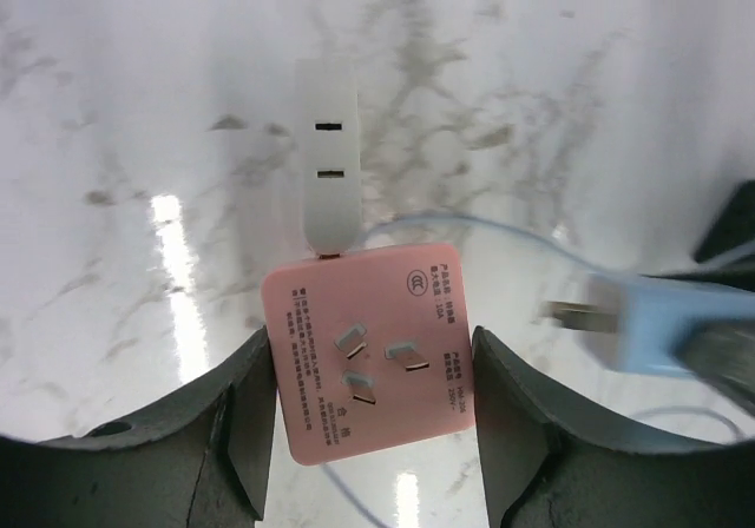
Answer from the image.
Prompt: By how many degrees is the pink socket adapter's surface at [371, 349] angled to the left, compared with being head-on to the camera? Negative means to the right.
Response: -9

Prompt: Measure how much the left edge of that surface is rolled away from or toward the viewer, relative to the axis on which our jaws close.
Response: 11° toward the viewer

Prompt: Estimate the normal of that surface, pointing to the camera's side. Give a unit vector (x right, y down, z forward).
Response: (0.17, 0.01, -0.99)

